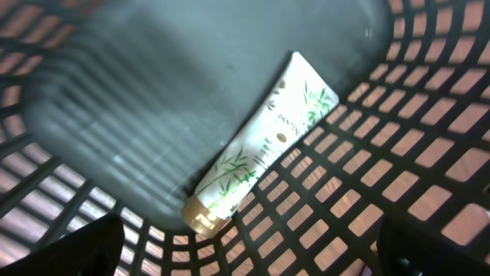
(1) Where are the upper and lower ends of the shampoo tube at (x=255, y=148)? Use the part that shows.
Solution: (x=320, y=70) and (x=190, y=226)
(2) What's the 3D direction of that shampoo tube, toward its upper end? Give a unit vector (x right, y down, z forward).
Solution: (0.64, -0.76, 0.05)
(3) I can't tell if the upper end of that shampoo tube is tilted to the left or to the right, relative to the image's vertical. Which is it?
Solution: Right
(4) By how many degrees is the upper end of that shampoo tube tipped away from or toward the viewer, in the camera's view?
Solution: 3 degrees away
